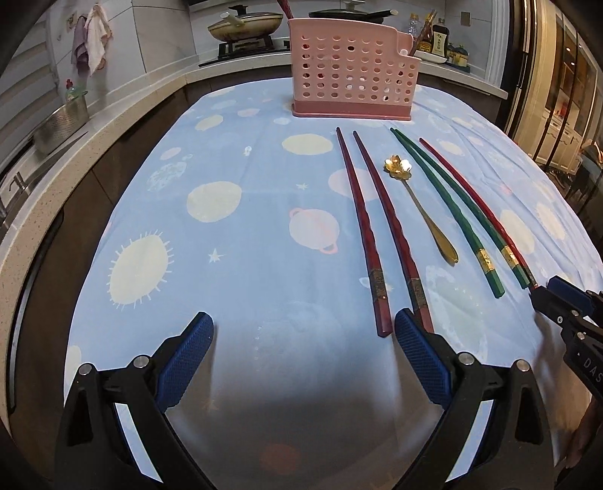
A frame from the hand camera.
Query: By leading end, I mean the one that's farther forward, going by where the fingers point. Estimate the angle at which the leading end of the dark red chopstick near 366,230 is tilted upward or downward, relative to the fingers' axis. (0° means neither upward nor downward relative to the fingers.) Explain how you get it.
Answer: Ends: upper 337,127; lower 386,336
Axis, lower to upper (right, down, forward): (0.00, -0.79, 0.61)
Fingers: (-0.01, -0.27, 0.96)
Result: up by 37 degrees
